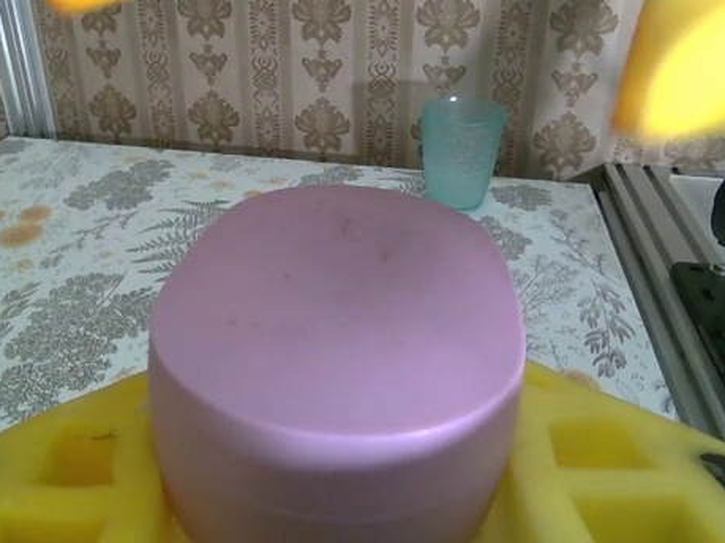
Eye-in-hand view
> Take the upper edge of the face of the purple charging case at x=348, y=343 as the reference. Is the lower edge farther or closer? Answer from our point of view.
Closer
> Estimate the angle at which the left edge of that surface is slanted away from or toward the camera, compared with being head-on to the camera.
8 degrees toward
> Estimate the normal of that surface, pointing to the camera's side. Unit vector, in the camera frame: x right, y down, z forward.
x=0.10, y=-0.85, z=-0.52
